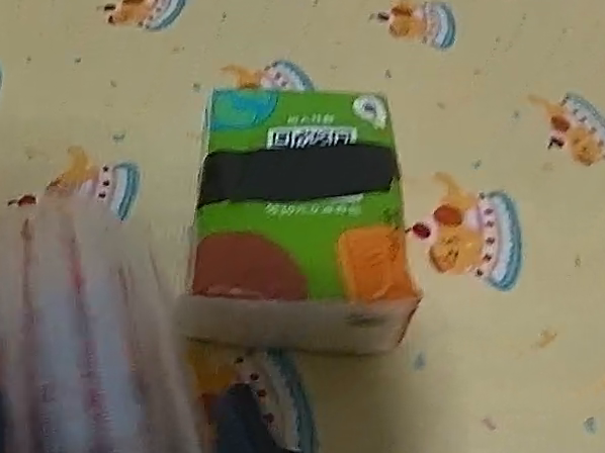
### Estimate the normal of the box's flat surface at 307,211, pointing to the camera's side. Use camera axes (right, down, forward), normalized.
x=0.04, y=-0.60, z=-0.80

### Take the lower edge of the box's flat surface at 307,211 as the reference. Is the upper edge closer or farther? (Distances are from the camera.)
farther

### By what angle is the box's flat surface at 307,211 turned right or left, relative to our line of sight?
right by 3 degrees

